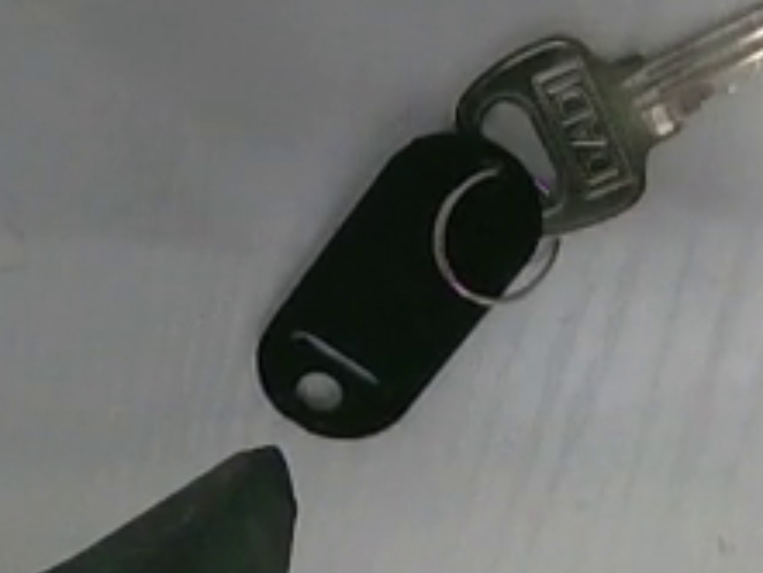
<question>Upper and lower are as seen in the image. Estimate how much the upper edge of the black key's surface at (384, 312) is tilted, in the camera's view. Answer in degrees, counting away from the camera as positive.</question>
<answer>-26</answer>
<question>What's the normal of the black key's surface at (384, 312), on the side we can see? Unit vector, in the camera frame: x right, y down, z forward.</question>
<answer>[-0.13, 0.42, -0.90]</answer>
